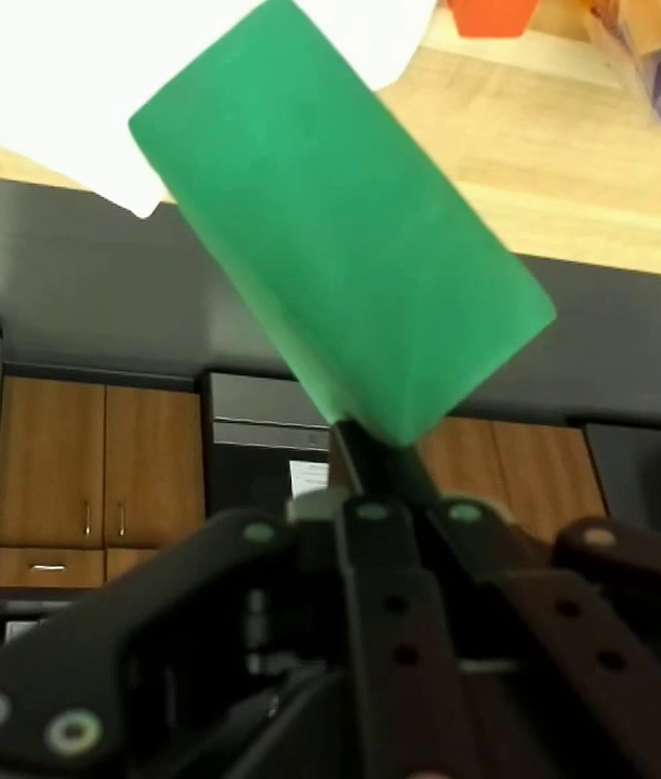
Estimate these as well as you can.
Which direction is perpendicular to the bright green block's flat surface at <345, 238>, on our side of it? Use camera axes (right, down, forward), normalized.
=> [0.05, 0.04, -1.00]
